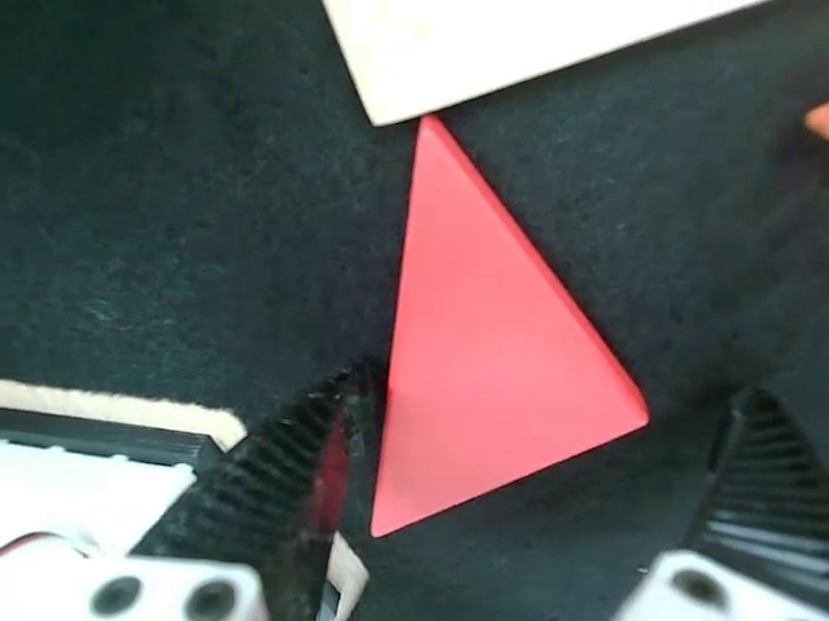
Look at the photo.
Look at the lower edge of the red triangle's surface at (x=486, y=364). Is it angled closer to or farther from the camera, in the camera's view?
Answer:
farther from the camera
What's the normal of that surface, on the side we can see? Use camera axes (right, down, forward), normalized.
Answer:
(-0.08, 0.51, -0.86)
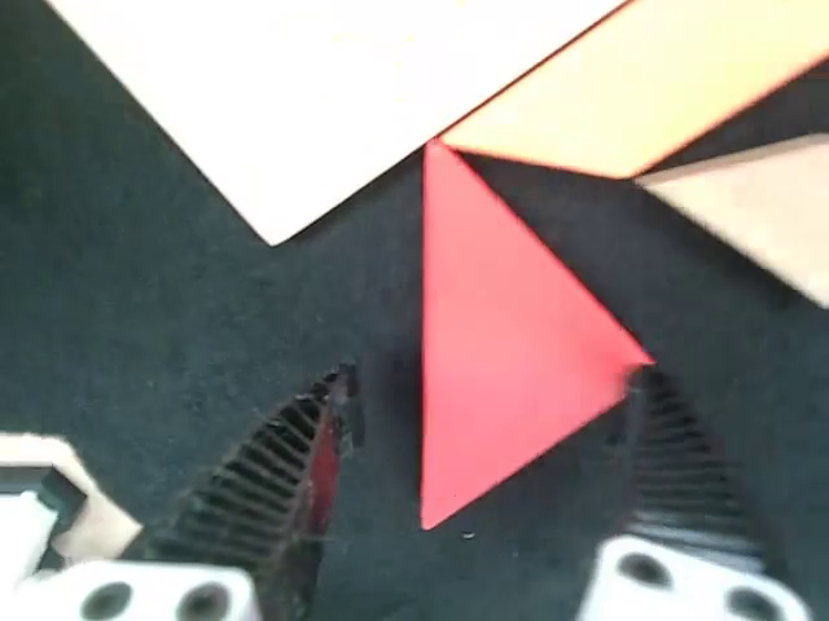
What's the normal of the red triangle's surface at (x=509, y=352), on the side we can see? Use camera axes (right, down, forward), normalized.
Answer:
(0.03, 0.45, -0.89)
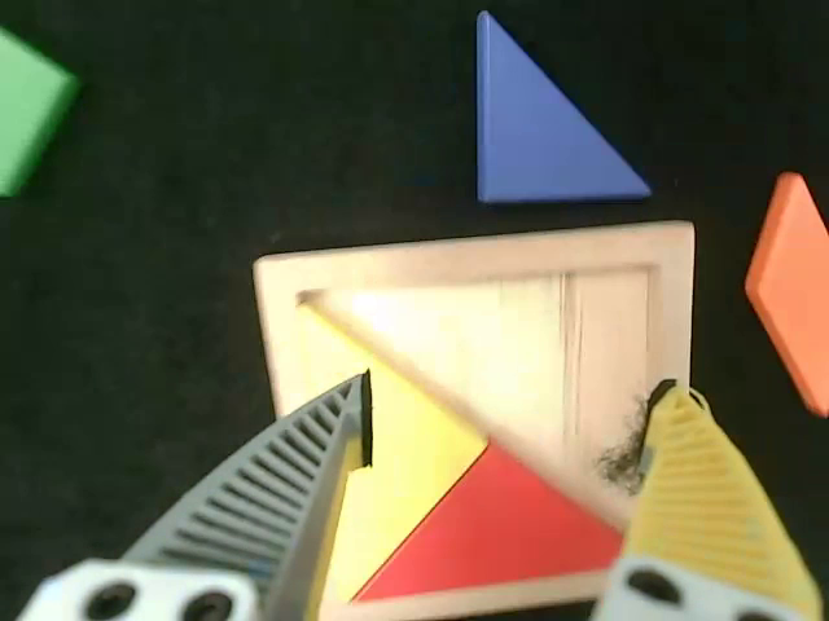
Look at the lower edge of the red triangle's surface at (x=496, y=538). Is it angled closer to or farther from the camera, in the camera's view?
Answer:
farther from the camera
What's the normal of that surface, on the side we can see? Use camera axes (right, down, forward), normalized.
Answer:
(0.06, 0.25, -0.97)
